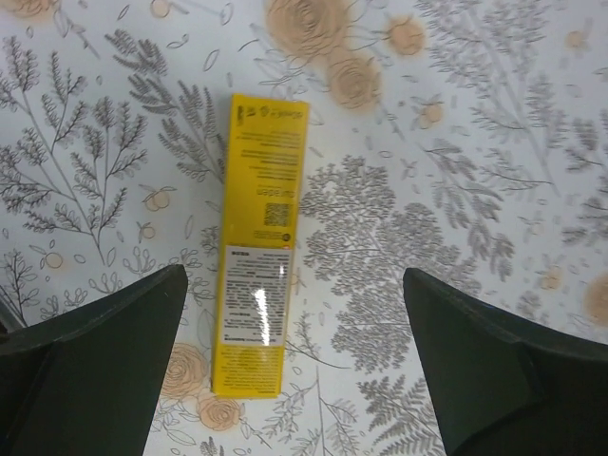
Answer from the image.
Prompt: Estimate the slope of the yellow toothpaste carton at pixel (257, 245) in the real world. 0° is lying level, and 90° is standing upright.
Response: 0°

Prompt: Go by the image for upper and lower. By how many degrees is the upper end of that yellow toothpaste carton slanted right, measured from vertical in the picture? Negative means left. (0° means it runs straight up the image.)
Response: 4

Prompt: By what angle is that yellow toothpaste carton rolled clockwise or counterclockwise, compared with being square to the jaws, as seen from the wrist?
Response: clockwise by 7°

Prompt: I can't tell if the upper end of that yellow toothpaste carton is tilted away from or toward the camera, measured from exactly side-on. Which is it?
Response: toward

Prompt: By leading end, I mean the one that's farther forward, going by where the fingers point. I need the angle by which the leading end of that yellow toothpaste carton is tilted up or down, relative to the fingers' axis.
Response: up by 52°

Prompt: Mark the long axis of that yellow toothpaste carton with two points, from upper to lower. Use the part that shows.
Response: (269, 97) and (246, 398)

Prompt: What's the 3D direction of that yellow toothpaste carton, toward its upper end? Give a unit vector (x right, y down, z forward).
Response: x=0.10, y=-0.98, z=-0.19

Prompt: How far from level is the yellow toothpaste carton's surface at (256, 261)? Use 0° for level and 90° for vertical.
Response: 1°

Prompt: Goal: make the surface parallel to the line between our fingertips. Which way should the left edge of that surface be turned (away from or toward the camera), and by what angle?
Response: turn it away from the camera by 7°

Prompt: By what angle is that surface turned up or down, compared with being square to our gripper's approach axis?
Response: up by 38°

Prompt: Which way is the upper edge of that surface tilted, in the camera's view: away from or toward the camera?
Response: toward

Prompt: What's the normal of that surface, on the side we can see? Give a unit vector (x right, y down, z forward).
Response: x=0.14, y=0.21, z=-0.97

